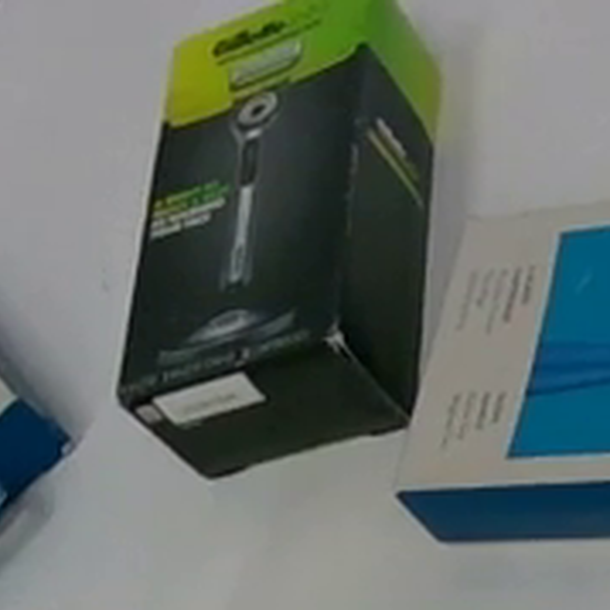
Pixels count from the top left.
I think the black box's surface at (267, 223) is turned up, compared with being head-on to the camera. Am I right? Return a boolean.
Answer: True
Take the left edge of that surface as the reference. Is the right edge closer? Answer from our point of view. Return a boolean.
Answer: True
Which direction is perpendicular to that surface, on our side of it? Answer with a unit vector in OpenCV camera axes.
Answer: x=-0.54, y=-0.59, z=-0.60
